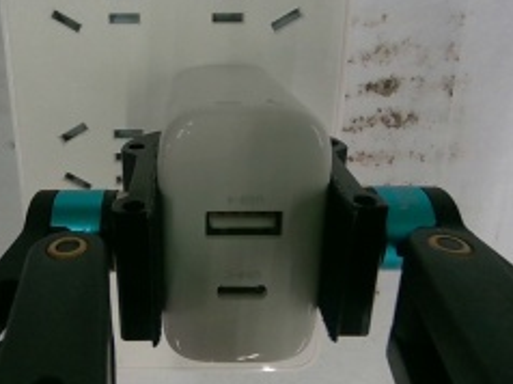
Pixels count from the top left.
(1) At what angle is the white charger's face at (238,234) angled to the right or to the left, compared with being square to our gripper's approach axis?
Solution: 0 degrees
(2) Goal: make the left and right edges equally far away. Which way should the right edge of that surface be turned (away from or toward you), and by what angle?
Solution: turn it toward me by 7 degrees
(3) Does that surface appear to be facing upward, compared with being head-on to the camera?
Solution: no
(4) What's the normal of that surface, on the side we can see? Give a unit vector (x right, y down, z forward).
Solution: (0.15, 0.34, -0.93)
